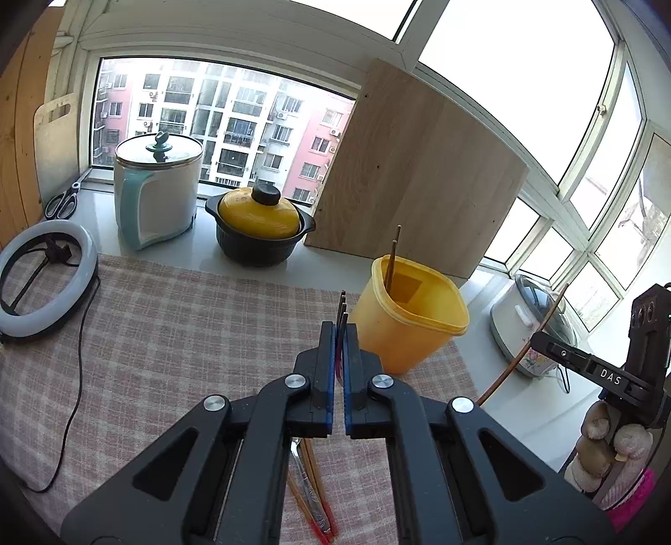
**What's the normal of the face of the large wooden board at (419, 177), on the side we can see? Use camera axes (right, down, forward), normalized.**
[0.24, 0.59, -0.77]

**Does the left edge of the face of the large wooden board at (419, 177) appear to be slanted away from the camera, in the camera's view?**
No.

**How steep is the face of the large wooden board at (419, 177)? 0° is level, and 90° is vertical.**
83 deg.

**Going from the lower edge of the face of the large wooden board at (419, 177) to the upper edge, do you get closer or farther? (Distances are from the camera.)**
Closer.

